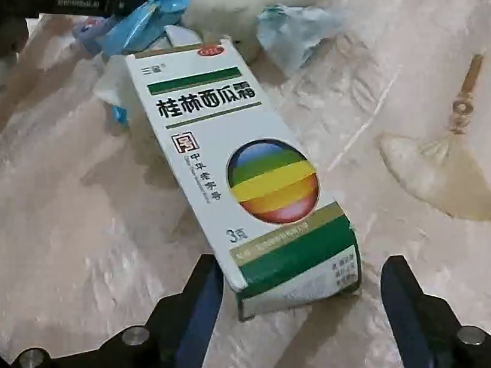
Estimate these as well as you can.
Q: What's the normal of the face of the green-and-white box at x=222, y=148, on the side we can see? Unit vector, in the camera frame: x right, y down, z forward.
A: (0.14, -0.54, -0.83)
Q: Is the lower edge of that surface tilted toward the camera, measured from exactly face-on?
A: yep
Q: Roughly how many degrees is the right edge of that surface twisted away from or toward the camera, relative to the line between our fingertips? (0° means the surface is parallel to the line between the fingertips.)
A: 14° away
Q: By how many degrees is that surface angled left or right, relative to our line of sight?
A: 7° right
